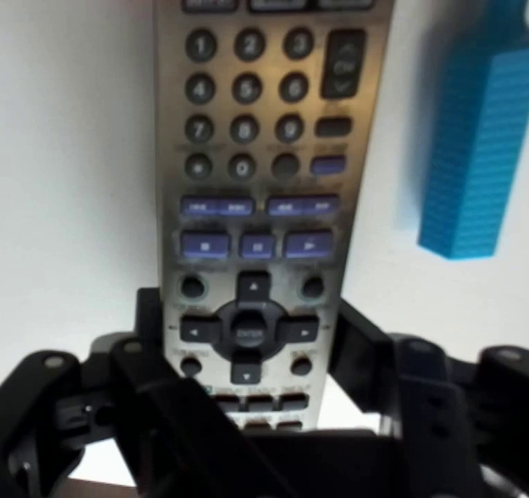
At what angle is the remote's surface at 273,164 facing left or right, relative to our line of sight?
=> right by 12°
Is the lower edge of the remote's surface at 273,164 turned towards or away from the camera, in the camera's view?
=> away
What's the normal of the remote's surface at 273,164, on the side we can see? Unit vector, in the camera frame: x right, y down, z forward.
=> x=0.18, y=0.47, z=-0.86
